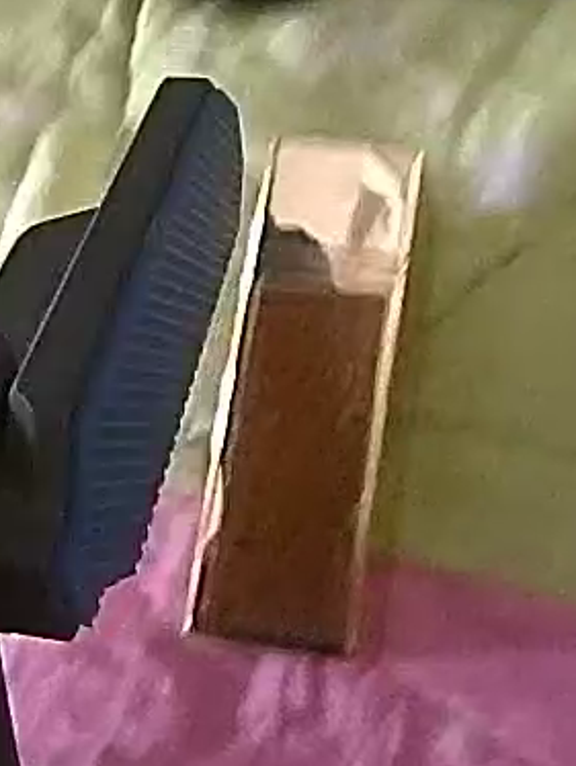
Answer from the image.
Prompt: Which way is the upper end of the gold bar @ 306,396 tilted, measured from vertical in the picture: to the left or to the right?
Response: to the right

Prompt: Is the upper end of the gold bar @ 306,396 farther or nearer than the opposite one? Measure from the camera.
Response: farther

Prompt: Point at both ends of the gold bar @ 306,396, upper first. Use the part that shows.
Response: 355,139 and 260,649

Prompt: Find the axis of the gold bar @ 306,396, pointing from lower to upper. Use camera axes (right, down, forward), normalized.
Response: (0.19, -0.97, 0.16)

